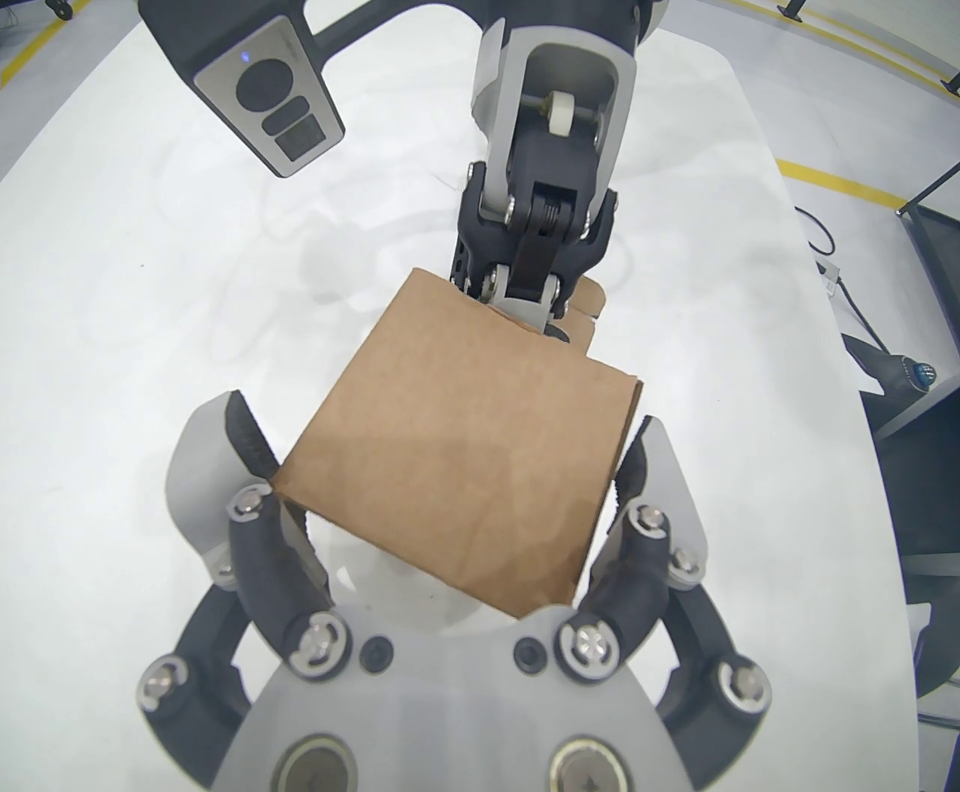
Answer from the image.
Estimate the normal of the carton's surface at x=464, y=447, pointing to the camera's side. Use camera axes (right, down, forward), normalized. [0.18, -0.33, -0.93]
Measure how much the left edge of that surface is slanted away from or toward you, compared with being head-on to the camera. toward me by 8 degrees
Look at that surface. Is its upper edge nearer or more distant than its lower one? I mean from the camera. more distant
